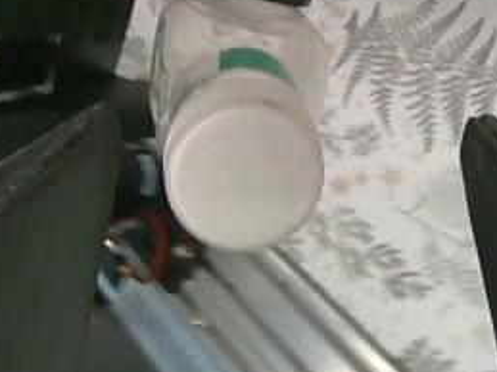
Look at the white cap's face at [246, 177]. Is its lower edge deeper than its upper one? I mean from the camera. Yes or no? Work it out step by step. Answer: Normal (right, down, forward): x=0.01, y=0.36, z=-0.93
Result: yes
